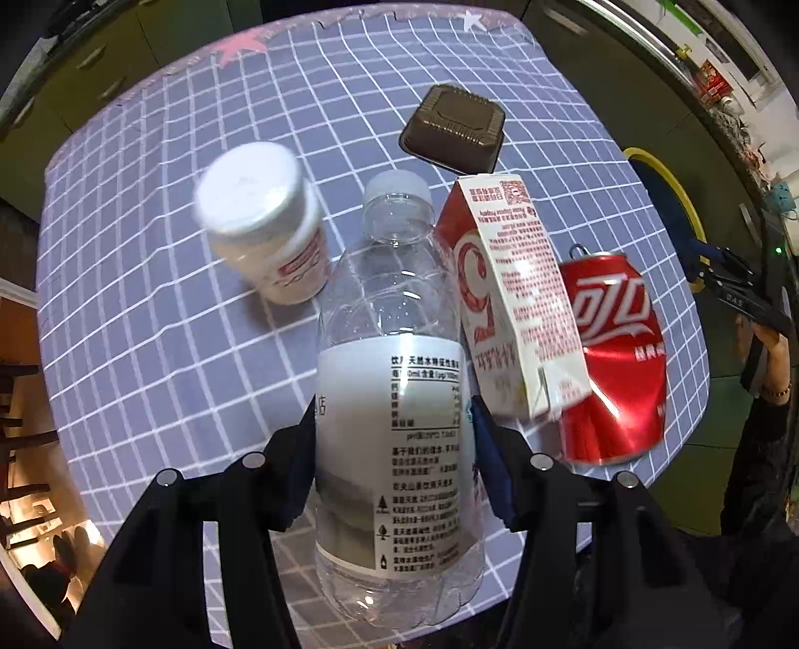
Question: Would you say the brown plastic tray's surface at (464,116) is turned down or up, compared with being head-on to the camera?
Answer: up

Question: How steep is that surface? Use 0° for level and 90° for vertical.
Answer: 5 deg

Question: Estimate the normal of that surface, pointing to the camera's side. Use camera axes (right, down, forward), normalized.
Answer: (0.07, -0.09, -0.99)

